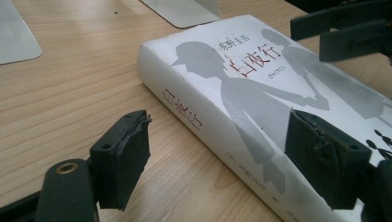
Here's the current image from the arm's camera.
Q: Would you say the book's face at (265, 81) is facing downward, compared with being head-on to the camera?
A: no
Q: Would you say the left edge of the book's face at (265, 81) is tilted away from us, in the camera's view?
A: no
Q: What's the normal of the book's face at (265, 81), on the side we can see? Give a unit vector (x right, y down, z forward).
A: x=0.21, y=-0.62, z=-0.76
